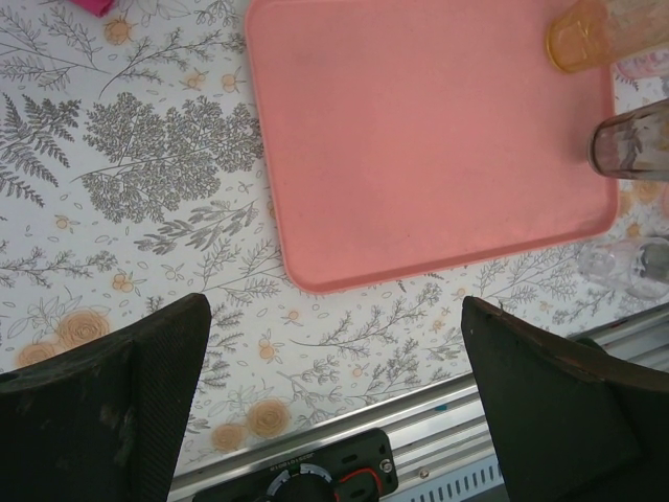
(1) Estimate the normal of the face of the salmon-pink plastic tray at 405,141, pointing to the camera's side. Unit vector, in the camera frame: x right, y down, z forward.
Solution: (0.25, 0.10, -0.96)
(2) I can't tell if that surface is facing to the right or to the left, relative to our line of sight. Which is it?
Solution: right
